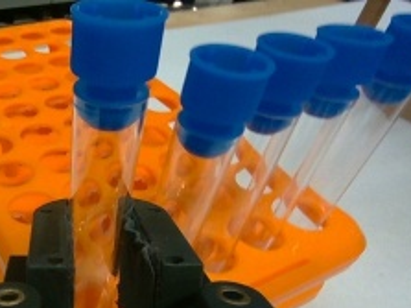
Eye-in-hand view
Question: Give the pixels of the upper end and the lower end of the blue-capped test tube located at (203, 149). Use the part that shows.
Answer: (234, 45) and (175, 242)

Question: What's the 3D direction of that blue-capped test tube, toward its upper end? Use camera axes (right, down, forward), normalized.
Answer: (0.20, -0.75, -0.64)

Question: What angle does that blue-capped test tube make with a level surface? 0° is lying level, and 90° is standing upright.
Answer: 83°

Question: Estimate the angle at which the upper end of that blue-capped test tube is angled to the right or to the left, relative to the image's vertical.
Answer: 17° right

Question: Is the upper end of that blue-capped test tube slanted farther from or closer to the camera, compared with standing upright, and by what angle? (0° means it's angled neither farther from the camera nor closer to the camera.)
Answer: 7° closer

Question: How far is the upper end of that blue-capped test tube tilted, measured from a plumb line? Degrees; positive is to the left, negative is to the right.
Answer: 1

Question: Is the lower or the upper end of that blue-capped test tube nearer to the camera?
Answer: upper

